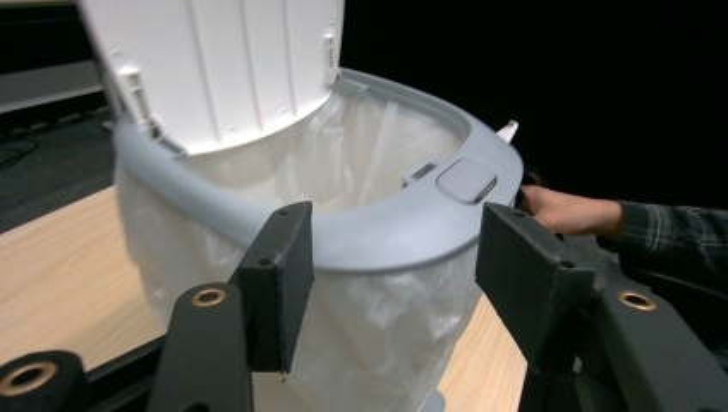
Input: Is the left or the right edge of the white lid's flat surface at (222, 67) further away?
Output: right
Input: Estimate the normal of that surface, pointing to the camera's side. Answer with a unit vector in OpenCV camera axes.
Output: (0.82, 0.32, -0.47)
